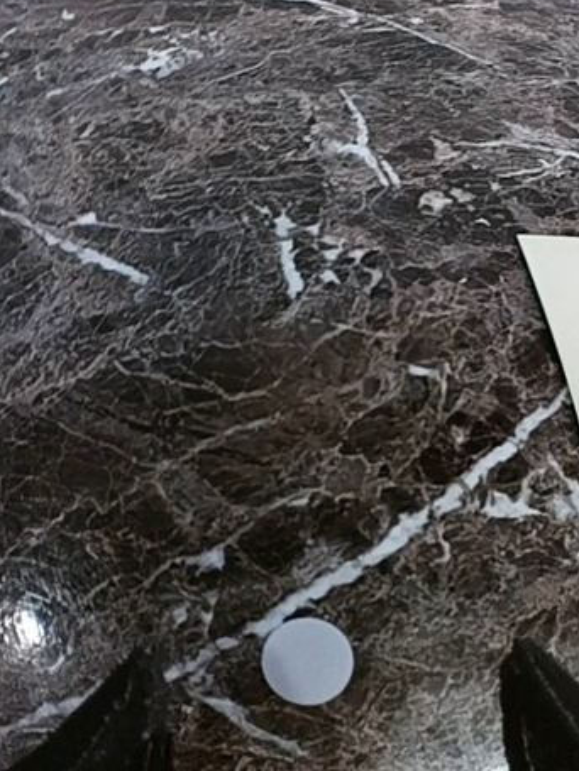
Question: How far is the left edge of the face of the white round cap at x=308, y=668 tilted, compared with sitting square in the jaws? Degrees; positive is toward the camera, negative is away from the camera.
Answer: 7

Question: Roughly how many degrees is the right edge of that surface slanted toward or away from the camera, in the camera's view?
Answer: 4 deg away from the camera

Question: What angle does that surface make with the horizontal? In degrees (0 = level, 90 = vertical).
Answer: 3 deg

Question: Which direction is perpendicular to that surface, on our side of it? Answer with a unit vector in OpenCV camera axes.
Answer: x=0.04, y=-0.46, z=-0.89

